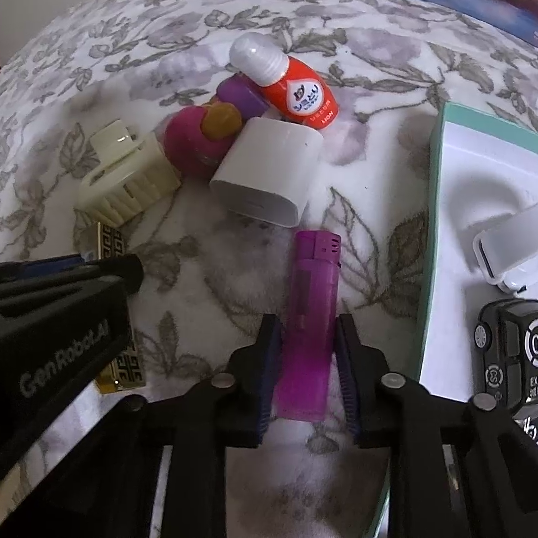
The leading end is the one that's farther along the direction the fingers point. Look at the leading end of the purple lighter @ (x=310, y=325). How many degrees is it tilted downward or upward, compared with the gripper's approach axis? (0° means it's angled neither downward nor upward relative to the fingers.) Up by 56°
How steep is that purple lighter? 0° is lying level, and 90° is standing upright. 3°
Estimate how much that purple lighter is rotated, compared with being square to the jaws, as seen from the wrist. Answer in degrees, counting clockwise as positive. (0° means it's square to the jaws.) 10
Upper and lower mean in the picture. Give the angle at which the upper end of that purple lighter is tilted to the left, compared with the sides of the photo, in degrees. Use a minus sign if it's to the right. -8
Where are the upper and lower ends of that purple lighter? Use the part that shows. (x=323, y=230) and (x=295, y=419)
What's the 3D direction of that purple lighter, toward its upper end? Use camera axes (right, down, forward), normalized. [0.18, -0.96, 0.22]
